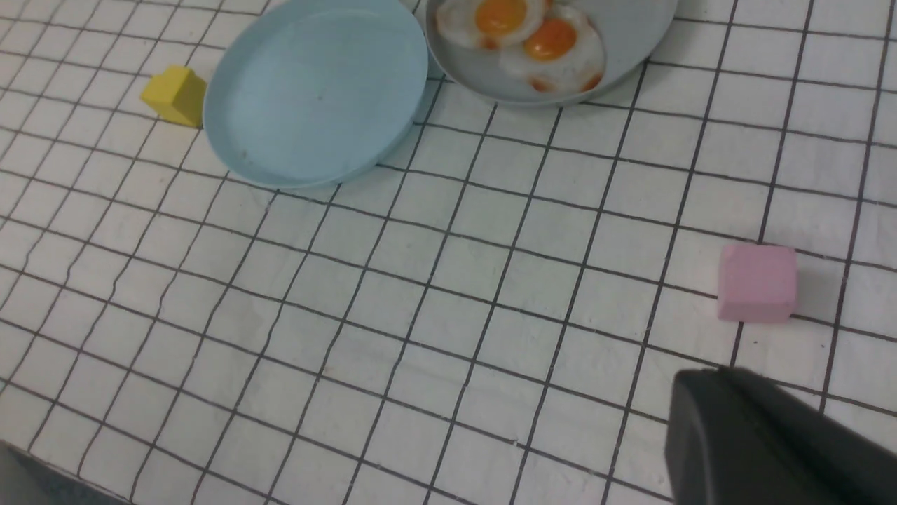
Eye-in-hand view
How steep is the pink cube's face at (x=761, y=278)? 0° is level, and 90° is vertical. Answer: 2 deg.
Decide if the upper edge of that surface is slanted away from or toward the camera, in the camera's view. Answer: Away.
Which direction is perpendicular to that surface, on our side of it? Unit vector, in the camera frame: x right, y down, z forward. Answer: [-0.29, -0.38, -0.88]
